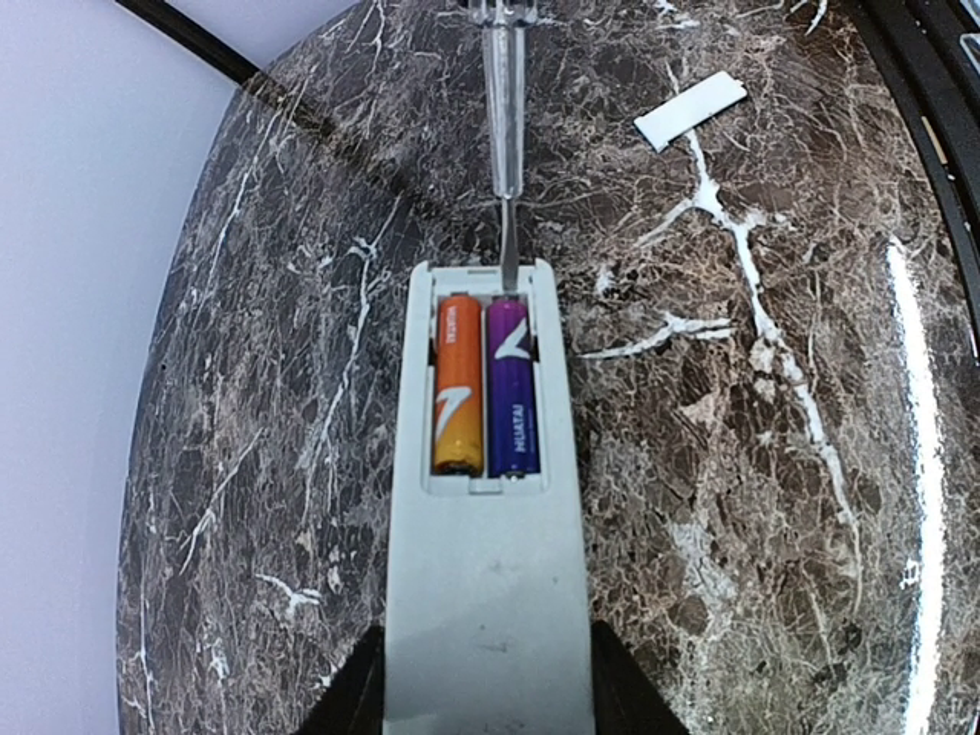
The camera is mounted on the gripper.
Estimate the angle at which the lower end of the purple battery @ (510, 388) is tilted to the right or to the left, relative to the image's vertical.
3 degrees right
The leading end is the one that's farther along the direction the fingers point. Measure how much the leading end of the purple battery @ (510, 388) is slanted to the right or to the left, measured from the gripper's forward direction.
0 degrees
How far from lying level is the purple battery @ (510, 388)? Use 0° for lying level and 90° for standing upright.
13 degrees
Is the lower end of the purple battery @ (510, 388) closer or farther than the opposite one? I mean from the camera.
closer
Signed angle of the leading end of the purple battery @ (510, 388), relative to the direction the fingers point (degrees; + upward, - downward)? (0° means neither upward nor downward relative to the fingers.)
32
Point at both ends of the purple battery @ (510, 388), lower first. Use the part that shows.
(514, 477) and (506, 299)
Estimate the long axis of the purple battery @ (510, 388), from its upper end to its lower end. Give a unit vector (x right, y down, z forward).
x=0.02, y=0.83, z=-0.56
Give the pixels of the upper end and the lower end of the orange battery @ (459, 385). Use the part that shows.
(461, 296) and (458, 475)
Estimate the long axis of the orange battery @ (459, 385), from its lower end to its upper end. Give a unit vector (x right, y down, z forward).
x=-0.02, y=-0.82, z=0.57
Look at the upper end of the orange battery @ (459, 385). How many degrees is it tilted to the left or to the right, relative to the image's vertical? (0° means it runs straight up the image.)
1 degree right
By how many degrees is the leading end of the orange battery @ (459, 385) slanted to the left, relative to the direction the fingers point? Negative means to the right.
0
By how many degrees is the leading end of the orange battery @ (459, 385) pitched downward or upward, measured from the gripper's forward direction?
32 degrees up
